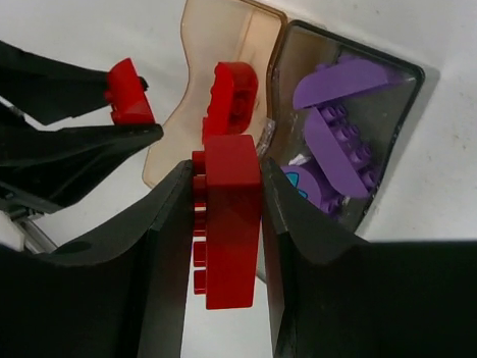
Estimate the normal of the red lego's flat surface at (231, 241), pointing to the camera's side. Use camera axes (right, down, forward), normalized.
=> (0.12, 0.60, -0.79)
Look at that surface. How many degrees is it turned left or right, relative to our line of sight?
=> 9° right
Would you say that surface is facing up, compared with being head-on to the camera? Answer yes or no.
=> no
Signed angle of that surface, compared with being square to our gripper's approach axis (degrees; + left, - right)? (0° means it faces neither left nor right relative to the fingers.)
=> -8
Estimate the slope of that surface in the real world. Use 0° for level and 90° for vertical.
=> 48°
